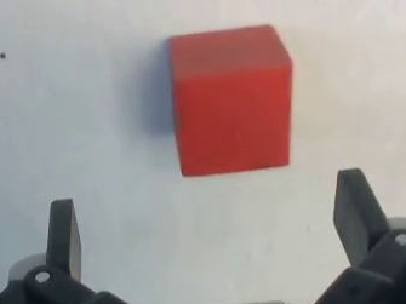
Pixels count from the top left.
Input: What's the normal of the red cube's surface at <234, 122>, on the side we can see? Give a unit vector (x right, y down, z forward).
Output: (0.06, 0.48, -0.88)
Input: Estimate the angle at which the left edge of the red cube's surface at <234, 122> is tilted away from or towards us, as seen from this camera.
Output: Towards by 6 degrees
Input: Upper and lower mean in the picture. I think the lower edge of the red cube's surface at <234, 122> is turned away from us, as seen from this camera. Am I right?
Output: Yes
